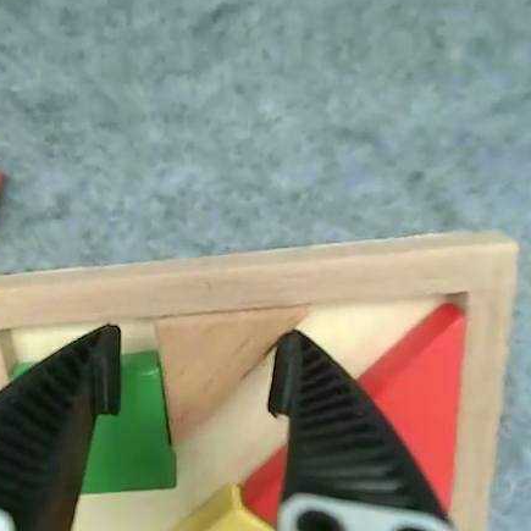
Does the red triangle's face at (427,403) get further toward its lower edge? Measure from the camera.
yes
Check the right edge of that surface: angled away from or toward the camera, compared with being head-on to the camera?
away
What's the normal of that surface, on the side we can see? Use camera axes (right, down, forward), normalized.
x=0.14, y=0.40, z=-0.91
